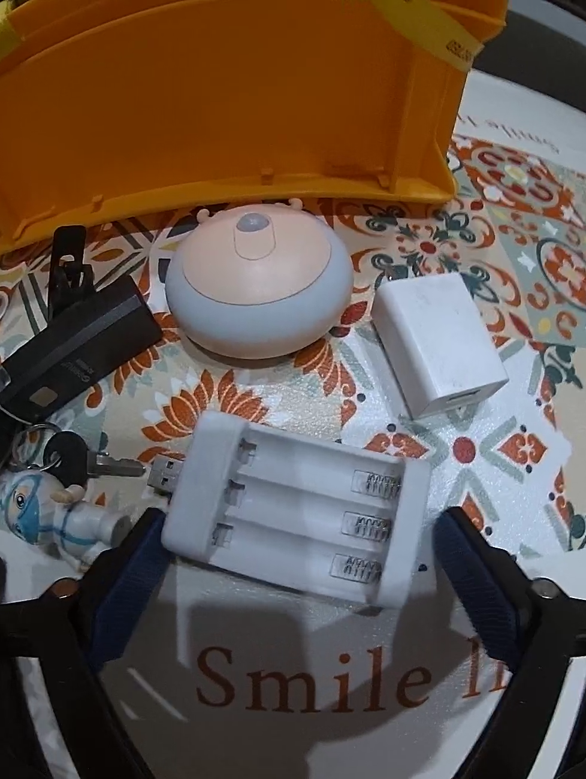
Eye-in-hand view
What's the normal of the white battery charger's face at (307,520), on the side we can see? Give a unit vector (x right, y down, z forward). [-0.04, -0.42, -0.91]
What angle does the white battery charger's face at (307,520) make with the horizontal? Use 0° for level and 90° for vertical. 1°
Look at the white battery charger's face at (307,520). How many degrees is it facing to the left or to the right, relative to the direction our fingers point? 2° left
